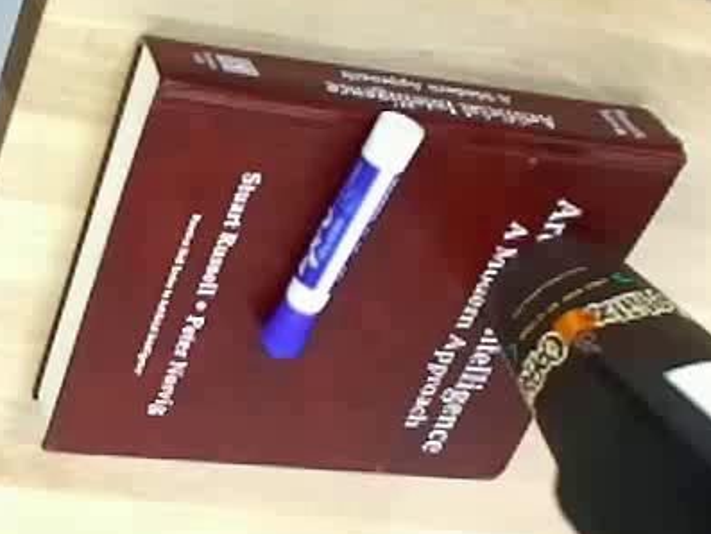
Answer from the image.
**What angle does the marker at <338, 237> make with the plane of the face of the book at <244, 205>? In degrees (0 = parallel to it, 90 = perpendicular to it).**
2 deg

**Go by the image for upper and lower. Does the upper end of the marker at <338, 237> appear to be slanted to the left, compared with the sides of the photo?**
nope

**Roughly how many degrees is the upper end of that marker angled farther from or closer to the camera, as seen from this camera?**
27 deg closer to the camera

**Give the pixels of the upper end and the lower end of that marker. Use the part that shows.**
<407, 116> and <270, 355>

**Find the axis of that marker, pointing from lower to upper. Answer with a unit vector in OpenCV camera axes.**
x=0.44, y=-0.77, z=-0.46

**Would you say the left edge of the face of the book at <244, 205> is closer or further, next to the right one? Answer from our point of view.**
closer

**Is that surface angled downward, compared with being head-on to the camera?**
yep

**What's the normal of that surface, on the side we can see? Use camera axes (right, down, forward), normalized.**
x=0.34, y=0.58, z=-0.74

